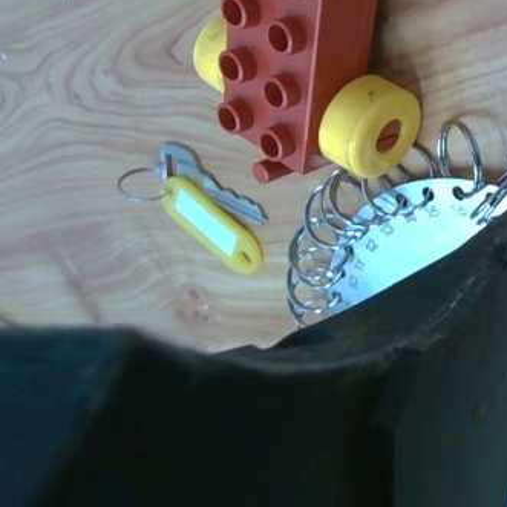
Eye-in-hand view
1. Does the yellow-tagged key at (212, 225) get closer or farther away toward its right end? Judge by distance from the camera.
Closer.
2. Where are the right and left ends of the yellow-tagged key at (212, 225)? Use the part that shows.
(260, 267) and (161, 182)
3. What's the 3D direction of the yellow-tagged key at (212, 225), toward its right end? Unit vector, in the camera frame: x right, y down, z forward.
[0.68, 0.67, -0.30]
